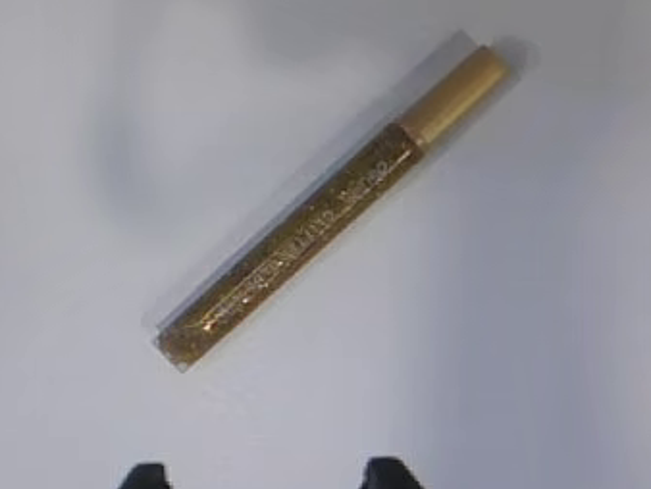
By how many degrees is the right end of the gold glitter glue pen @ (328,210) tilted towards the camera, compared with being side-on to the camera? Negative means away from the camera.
5
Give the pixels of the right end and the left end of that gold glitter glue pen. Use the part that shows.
(499,56) and (167,356)
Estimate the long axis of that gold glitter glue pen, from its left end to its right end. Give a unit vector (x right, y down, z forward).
(0.74, -0.67, -0.10)
